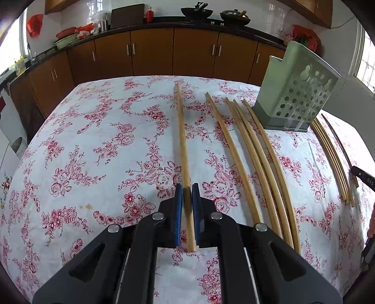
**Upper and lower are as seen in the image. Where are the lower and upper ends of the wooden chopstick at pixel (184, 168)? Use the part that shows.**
(192, 251) and (178, 83)

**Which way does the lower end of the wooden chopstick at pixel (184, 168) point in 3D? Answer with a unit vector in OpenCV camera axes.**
x=0.08, y=0.78, z=-0.63

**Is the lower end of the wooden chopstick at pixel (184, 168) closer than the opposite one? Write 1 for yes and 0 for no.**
1

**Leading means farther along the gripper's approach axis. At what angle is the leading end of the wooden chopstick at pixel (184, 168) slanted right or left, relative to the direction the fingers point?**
Left by 5 degrees

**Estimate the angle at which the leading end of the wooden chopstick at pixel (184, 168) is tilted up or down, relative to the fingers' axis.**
Up by 36 degrees

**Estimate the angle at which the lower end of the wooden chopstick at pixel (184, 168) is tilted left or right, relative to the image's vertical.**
Right by 5 degrees

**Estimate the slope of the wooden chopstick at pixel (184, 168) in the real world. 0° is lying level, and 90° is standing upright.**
1 degree

